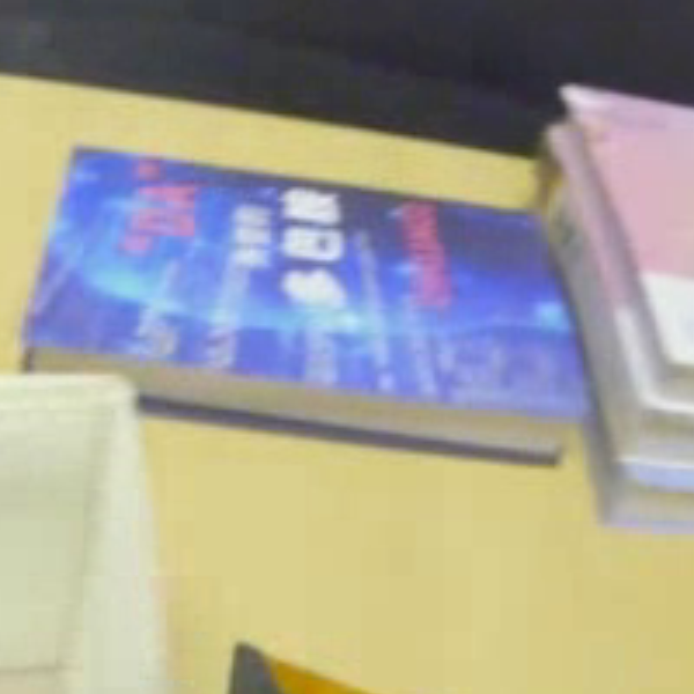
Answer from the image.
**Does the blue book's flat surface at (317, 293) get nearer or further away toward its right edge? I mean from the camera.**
Further away.

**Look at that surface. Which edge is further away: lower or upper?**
The upper edge.

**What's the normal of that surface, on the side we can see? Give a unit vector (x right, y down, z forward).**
[0.26, -0.69, -0.67]

